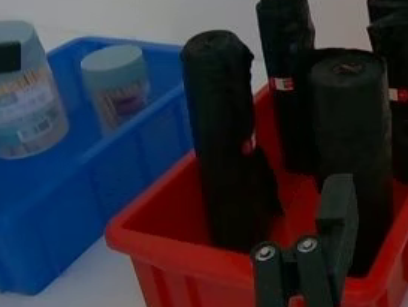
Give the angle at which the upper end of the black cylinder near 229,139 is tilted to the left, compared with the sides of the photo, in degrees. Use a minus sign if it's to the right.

9

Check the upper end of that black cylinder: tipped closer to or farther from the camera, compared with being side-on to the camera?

closer to the camera

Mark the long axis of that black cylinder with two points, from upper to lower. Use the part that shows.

211,31 and 247,252

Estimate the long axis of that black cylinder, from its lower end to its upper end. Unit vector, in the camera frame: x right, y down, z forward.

[-0.17, -0.81, -0.57]

